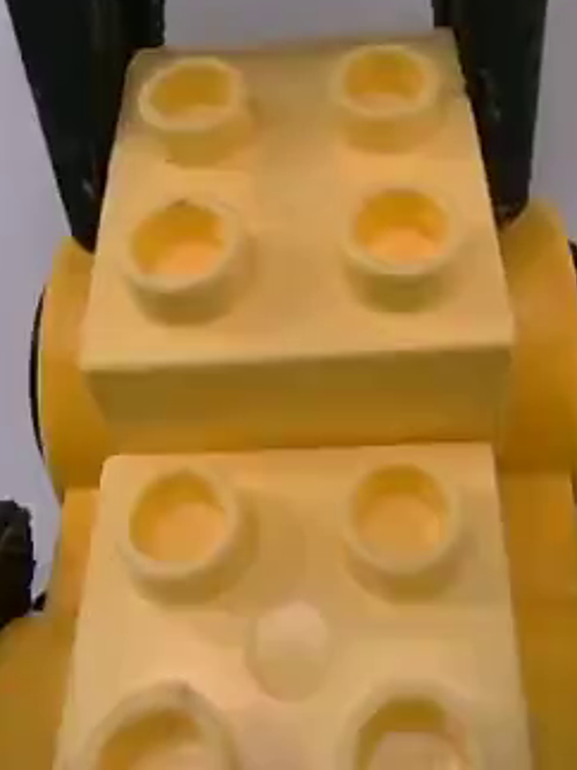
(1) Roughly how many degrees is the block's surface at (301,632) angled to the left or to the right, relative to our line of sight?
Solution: 7° left
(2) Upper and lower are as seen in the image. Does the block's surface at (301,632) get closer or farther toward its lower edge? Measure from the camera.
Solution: closer
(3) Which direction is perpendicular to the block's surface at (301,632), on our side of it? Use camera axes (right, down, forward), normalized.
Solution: (-0.13, -0.53, -0.84)
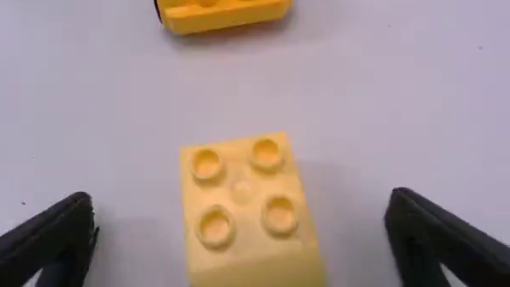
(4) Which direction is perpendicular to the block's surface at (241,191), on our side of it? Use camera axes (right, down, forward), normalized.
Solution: (0.00, -0.46, -0.89)
